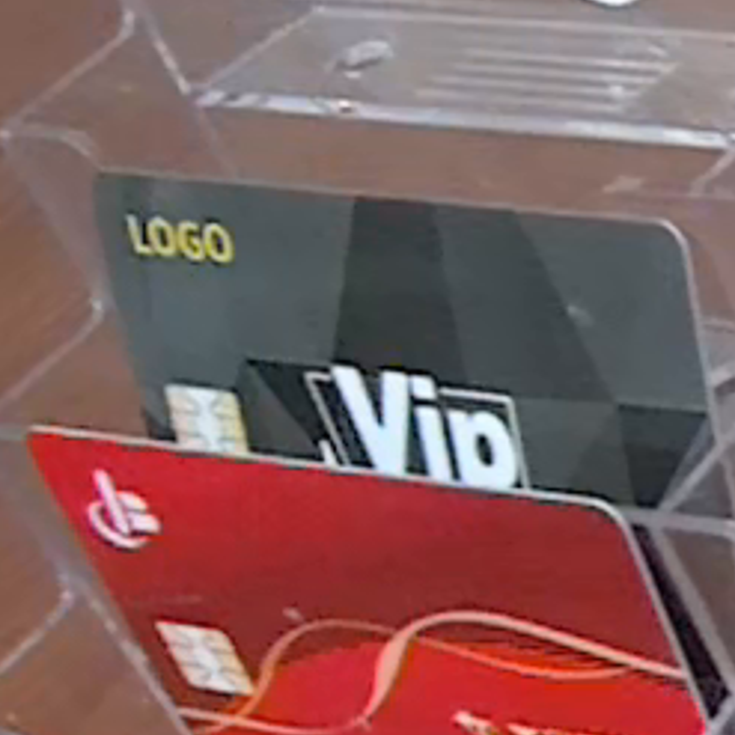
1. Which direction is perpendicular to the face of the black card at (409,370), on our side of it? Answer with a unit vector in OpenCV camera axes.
x=-0.72, y=0.25, z=-0.65
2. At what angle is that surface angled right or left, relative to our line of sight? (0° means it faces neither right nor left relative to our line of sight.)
47° left.
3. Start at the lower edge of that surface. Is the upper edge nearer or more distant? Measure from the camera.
Nearer.
